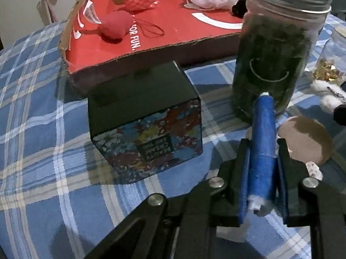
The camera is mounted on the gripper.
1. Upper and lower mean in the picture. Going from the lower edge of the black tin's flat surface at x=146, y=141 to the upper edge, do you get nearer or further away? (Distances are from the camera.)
Nearer
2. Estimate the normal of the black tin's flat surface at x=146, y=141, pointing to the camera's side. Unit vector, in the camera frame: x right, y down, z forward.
(0.35, 0.74, -0.58)
